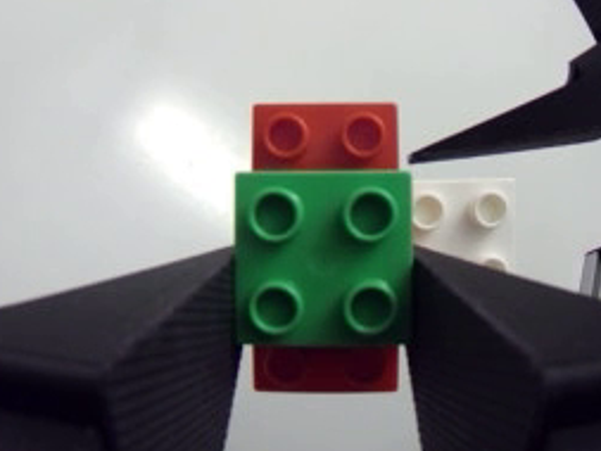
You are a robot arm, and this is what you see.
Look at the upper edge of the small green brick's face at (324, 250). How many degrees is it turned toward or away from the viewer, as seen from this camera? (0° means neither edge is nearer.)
6 degrees away from the viewer
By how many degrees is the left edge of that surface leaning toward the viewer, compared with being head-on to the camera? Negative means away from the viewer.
0
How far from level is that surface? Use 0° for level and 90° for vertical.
31 degrees
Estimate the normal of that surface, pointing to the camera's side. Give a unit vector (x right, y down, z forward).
(-0.04, -0.14, -0.99)
